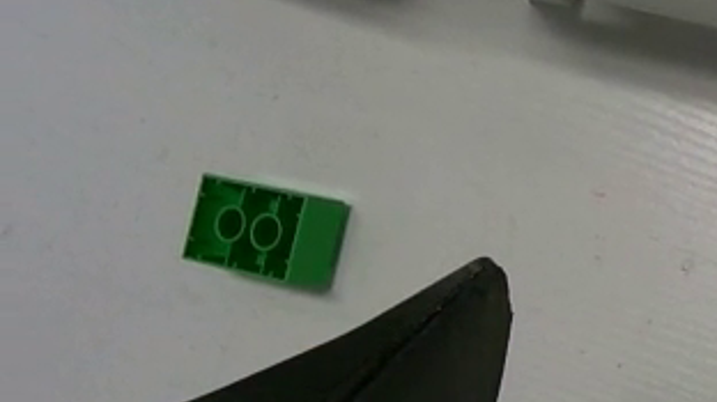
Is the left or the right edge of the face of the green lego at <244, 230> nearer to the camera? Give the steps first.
Normal (right, down, forward): [-0.55, -0.14, -0.82]
Result: right
